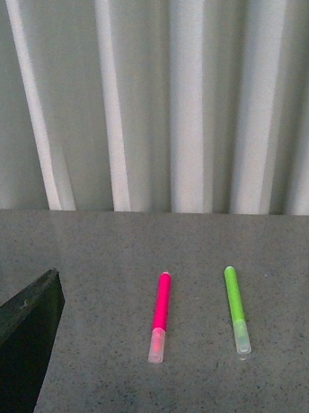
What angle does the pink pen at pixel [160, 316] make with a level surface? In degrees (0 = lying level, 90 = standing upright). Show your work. Ends: upper [166, 272]; lower [155, 363]
Axis, lower to upper (right, down, forward): (0.11, -0.52, 0.84)
Up: (-0.03, -0.88, -0.48)
Result: 3 deg
